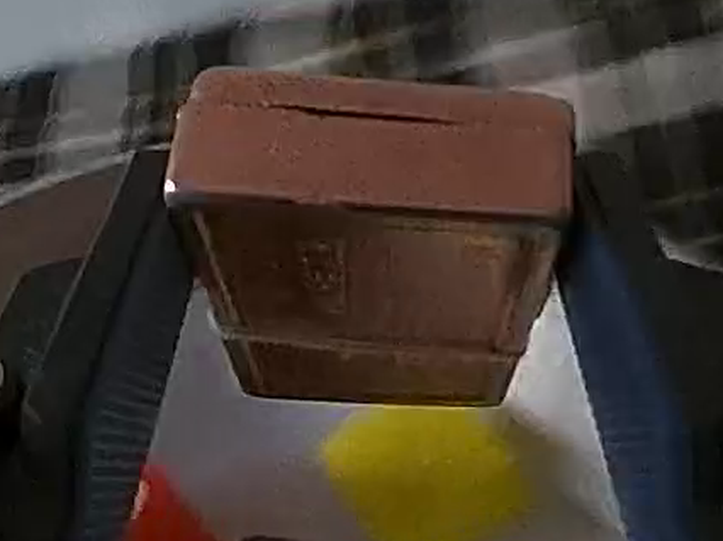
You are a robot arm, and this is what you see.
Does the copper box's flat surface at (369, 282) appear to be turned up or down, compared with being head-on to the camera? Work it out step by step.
Normal (right, down, forward): [-0.07, 0.89, -0.46]
Result: down
